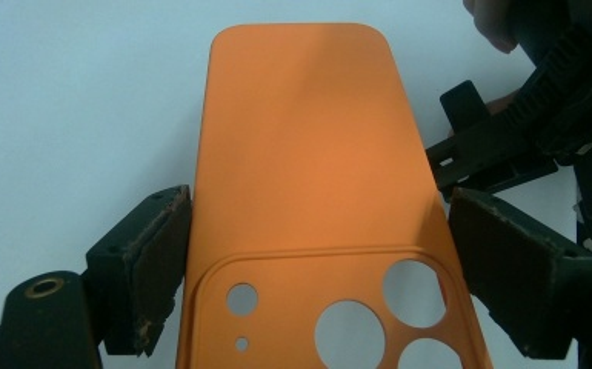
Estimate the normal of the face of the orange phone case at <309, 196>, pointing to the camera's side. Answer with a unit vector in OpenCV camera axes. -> (0.03, -0.52, -0.85)
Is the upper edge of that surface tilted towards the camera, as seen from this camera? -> No
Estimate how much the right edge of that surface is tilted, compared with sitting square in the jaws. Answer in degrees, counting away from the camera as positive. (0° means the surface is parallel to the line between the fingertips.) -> 1
